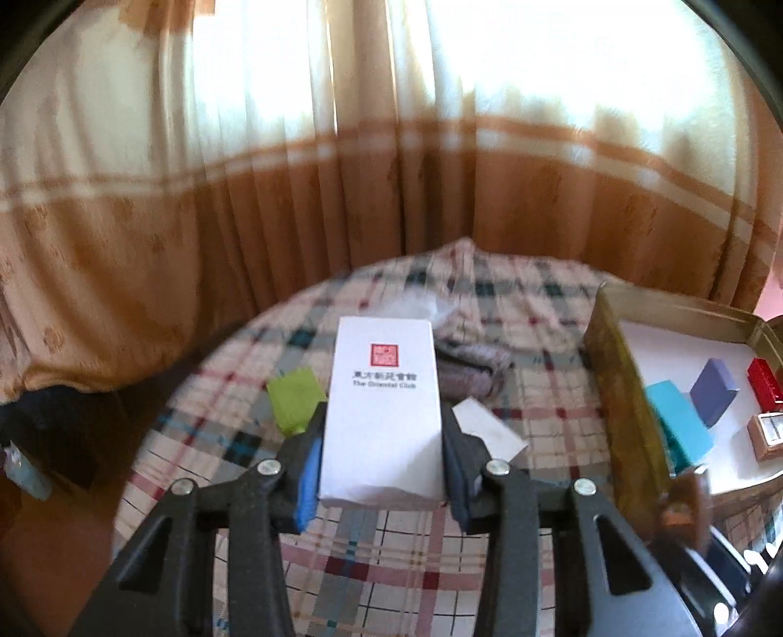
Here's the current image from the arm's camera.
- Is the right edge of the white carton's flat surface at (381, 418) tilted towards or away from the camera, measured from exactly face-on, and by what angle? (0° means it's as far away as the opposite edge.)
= 1° away
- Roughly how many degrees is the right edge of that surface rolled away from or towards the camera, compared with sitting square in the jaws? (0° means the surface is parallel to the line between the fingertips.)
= 1° away
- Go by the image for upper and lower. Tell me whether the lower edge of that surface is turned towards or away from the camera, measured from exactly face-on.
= Towards
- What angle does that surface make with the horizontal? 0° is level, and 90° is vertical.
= 11°
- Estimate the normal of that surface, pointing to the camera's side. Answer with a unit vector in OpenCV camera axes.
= x=0.05, y=-0.68, z=-0.74
